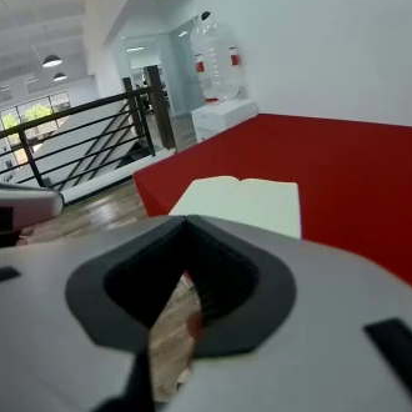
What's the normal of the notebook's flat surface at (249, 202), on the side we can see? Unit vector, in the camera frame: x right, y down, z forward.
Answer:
(-0.17, -0.74, -0.65)
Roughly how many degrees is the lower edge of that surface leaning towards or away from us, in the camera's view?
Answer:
48° towards
